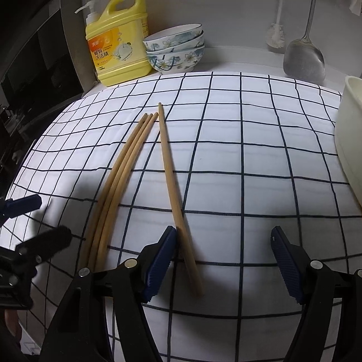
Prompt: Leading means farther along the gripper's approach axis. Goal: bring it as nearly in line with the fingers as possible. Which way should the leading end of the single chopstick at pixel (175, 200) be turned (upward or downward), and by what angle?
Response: Turn it 45° downward.

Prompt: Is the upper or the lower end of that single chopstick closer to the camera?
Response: The lower end.

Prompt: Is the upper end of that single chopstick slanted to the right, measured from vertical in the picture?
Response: No.

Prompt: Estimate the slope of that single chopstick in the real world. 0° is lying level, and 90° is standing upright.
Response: 0°.

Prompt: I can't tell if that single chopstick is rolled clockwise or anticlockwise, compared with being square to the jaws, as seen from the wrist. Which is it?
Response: Anticlockwise.

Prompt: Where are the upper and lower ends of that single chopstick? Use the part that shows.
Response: (160, 103) and (201, 296)

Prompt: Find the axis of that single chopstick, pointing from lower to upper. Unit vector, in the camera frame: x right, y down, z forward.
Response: [-0.19, -0.79, 0.58]

